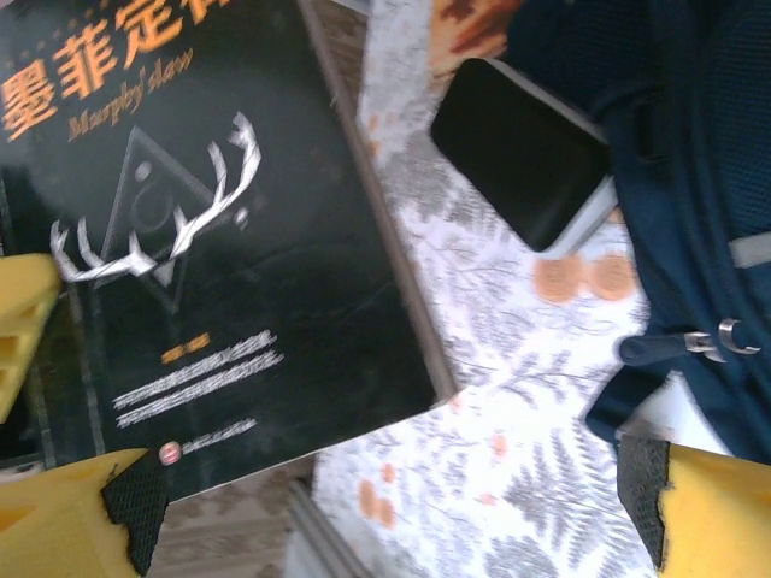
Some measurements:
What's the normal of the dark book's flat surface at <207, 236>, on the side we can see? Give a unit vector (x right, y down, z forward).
(-0.35, -0.11, -0.93)
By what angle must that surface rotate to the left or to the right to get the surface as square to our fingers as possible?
Turn it right by 23 deg.
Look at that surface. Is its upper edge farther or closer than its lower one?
Farther.
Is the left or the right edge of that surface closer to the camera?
Right.
